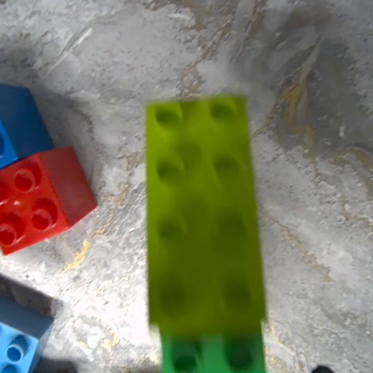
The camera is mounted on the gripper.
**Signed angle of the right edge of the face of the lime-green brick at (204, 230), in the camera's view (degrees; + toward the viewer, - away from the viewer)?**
1

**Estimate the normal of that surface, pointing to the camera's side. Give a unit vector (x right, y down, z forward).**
x=-0.06, y=-0.19, z=-0.98

